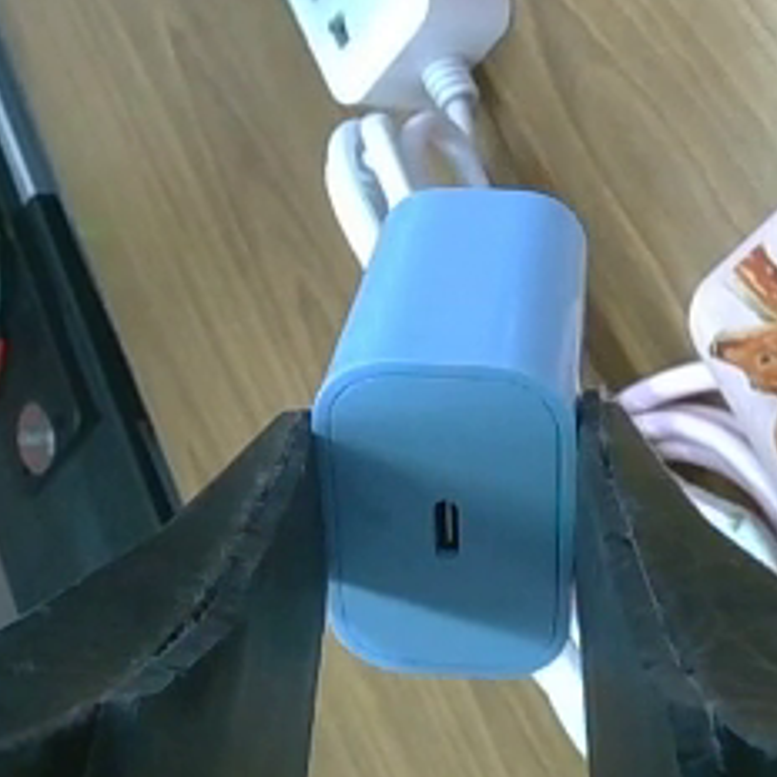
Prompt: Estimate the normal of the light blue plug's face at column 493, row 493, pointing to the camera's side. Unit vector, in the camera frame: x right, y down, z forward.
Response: (-0.15, 0.40, -0.90)

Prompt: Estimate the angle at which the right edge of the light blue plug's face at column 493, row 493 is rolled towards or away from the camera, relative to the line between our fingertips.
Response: towards the camera by 4°

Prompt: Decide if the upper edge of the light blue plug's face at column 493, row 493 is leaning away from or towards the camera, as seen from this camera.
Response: towards the camera

